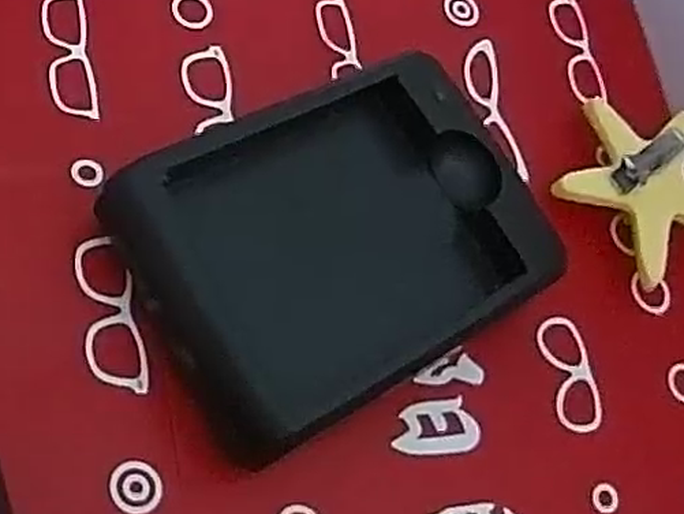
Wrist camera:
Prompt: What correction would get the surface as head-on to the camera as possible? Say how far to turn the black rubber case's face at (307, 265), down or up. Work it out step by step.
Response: Normal (right, down, forward): (0.37, -0.45, -0.81)
Result: turn it down by 28 degrees

